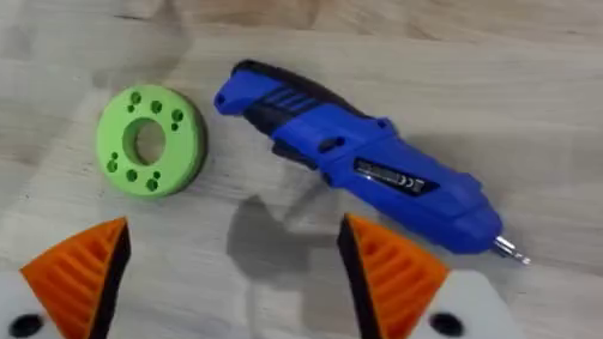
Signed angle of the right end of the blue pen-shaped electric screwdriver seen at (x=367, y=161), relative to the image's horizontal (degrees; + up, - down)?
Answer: -33
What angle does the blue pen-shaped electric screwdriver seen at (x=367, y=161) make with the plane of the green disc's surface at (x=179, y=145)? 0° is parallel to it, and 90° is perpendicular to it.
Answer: 1 degree.
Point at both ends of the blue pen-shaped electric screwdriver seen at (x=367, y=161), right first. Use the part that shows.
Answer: (x=526, y=264) and (x=229, y=72)
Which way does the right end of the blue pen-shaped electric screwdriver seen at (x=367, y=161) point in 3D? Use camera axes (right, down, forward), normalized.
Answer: [0.82, 0.56, -0.13]
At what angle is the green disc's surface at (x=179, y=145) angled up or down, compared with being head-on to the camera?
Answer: Up by 5 degrees.
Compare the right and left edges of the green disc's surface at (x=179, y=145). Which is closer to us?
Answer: Right.
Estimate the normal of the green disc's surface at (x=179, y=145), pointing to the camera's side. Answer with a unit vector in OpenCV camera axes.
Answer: [-0.12, -0.03, -0.99]
